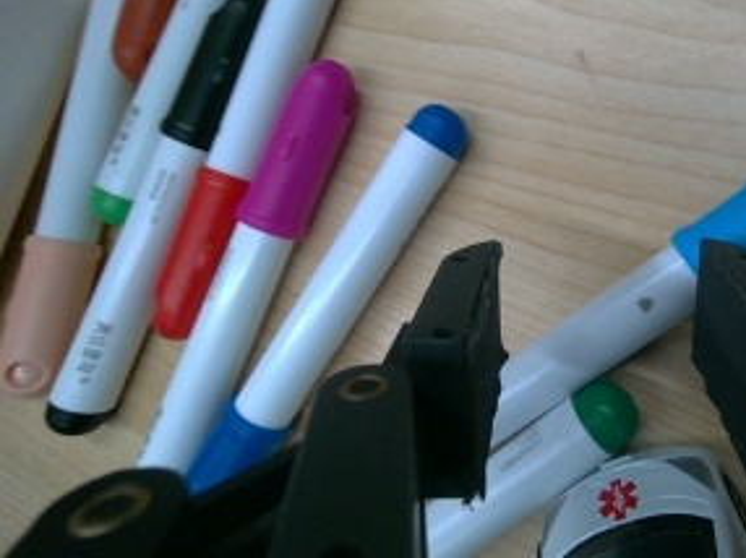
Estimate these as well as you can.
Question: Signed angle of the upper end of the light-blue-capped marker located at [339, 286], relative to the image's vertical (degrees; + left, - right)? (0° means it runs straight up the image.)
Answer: -32

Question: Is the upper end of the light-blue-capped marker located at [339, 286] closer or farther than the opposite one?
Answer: Closer.

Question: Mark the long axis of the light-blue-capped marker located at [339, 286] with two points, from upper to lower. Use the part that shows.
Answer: [450, 109] and [209, 497]

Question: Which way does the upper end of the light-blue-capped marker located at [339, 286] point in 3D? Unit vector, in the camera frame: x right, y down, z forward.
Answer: x=0.49, y=-0.82, z=-0.30

